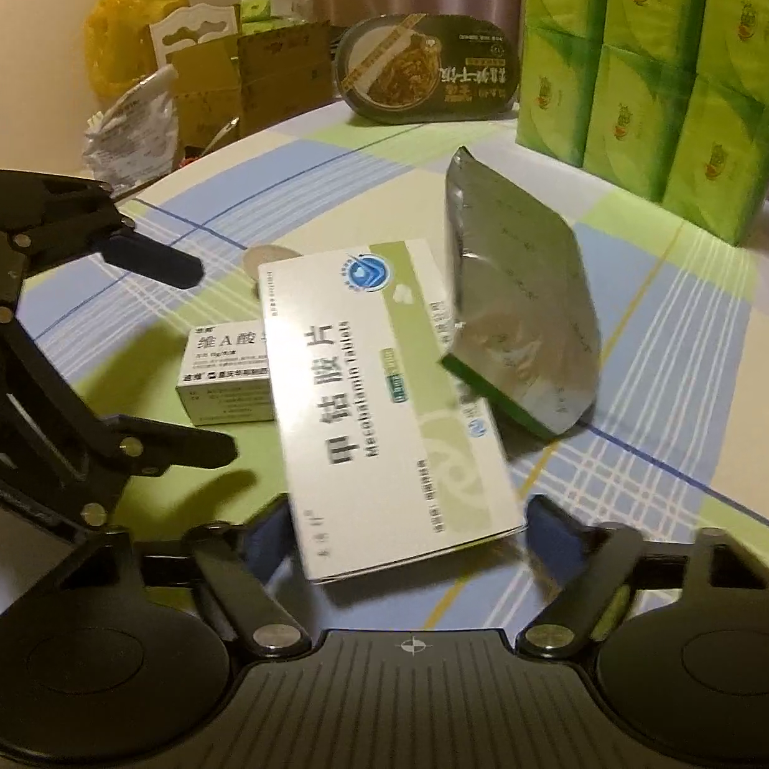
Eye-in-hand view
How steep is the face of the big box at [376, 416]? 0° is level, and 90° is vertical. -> 19 degrees
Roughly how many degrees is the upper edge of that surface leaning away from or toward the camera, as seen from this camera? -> 18 degrees away from the camera
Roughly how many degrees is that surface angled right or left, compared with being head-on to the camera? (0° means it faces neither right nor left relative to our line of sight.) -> 1 degree right
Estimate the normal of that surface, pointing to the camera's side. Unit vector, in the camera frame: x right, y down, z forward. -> x=0.03, y=-0.37, z=-0.93
